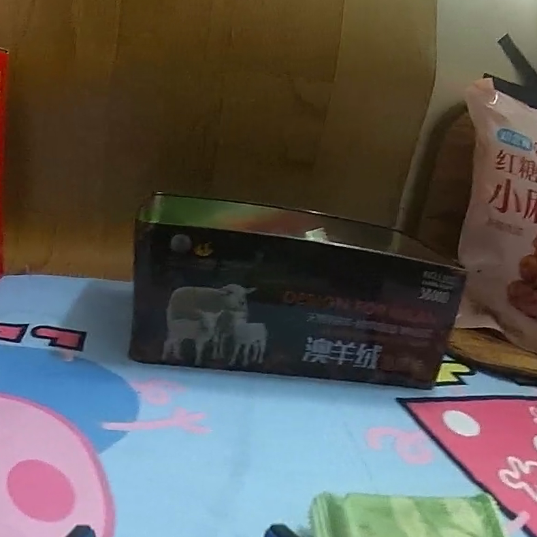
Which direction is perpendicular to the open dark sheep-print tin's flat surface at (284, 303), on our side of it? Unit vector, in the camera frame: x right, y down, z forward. x=0.17, y=0.27, z=-0.95
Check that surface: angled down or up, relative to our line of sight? down
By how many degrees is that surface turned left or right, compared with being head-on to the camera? 12° right
